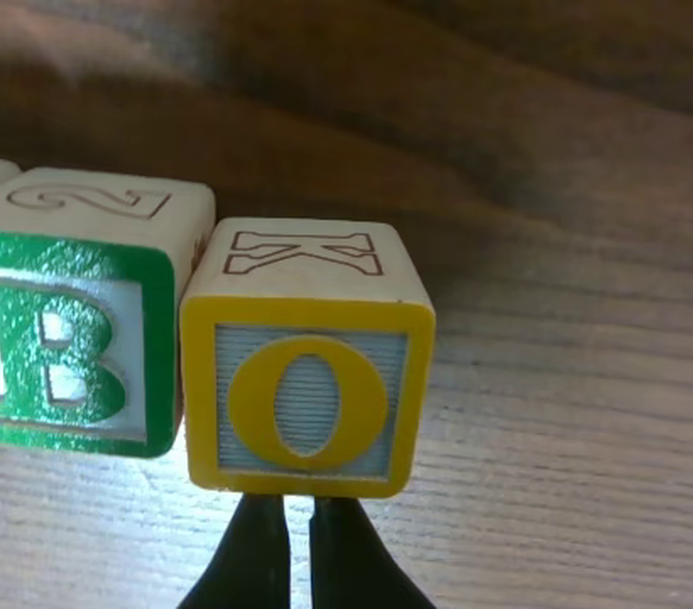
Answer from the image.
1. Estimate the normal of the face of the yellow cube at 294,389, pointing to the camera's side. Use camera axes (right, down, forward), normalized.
[0.11, 0.37, -0.92]
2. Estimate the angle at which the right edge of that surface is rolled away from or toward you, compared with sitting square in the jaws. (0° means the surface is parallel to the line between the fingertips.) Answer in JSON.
{"direction": "none", "degrees": 0}
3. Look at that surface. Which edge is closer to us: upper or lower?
Upper.
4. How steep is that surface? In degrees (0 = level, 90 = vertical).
4°.
